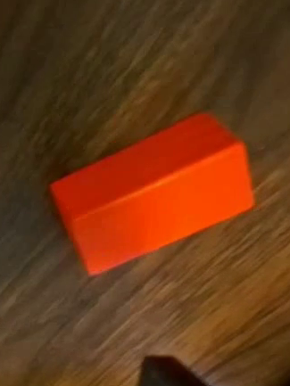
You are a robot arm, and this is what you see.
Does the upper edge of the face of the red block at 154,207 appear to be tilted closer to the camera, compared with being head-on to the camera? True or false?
True.

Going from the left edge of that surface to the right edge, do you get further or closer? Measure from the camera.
Further.

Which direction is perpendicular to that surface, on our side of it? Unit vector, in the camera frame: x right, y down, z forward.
(0.38, 0.47, -0.79)

